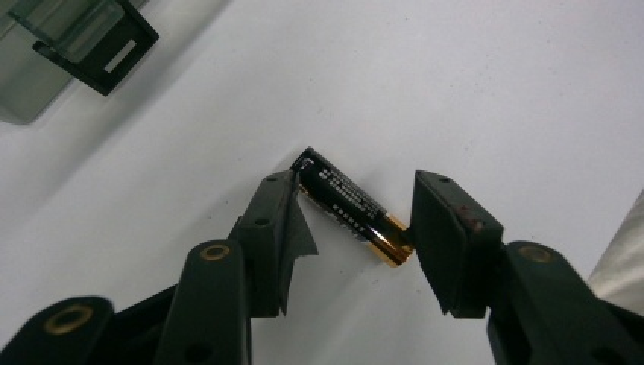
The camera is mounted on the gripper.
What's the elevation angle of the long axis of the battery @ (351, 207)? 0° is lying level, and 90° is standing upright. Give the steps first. Ends: left (294, 161); right (410, 255)
Axis, right to left (right, down, forward): [-0.77, -0.63, -0.03]
Up: [0.13, -0.07, -0.99]
Result: 2 degrees
